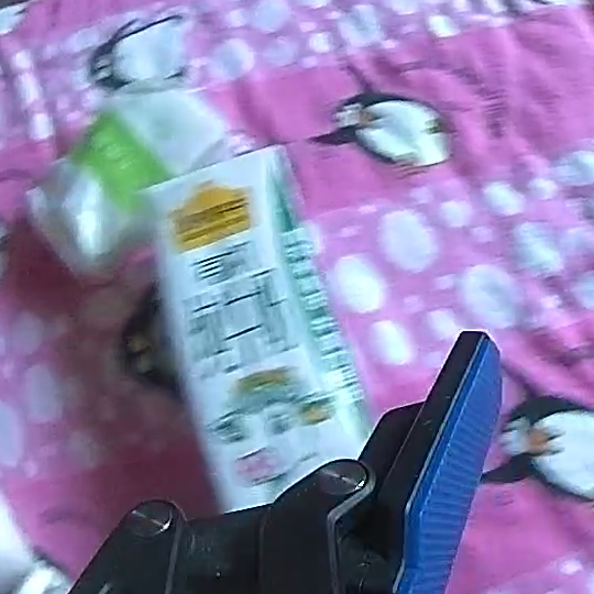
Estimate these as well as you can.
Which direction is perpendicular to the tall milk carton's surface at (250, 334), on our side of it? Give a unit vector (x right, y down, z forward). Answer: [-0.18, -0.38, -0.91]
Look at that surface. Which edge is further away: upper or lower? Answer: Upper
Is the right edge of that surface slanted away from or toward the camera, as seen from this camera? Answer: Toward
